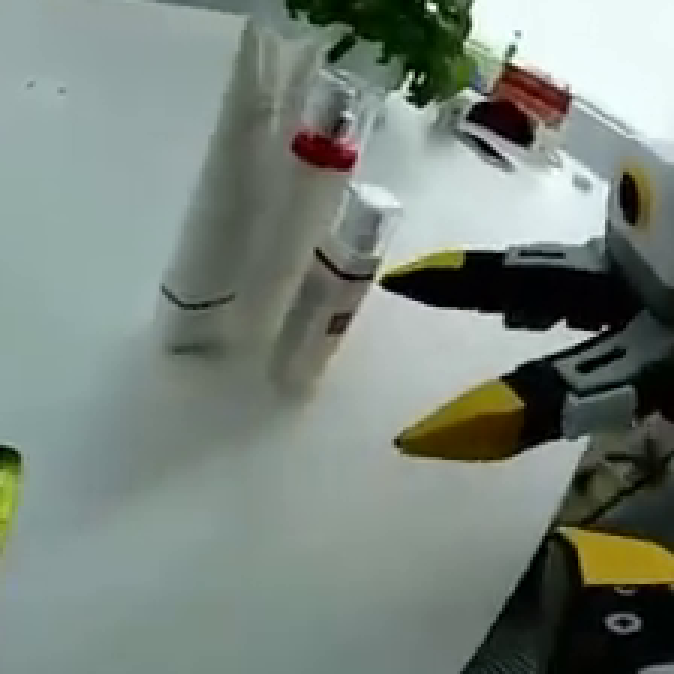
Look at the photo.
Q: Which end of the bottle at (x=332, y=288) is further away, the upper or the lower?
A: the lower end
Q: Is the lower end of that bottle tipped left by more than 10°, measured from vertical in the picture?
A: yep
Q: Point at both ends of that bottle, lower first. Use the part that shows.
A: (x=280, y=389) and (x=381, y=186)
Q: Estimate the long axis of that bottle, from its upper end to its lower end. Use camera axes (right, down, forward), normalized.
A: (-0.42, 0.78, 0.47)
